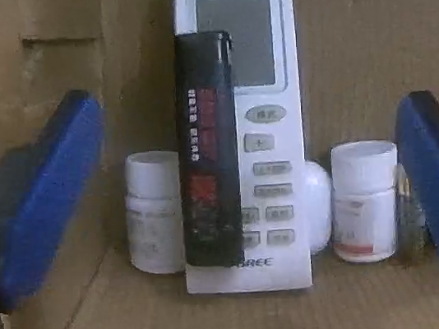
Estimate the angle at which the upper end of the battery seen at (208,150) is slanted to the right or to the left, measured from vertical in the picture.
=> to the left by 4 degrees
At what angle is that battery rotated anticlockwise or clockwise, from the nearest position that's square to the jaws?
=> anticlockwise by 5 degrees
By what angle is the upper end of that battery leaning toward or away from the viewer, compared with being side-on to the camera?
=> toward the viewer by 2 degrees
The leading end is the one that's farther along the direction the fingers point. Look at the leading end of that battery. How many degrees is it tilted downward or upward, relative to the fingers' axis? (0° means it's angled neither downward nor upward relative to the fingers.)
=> upward by 55 degrees
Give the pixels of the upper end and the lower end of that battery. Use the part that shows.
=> (201,32) and (217,267)
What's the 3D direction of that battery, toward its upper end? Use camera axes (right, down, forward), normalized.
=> [-0.06, -1.00, -0.05]
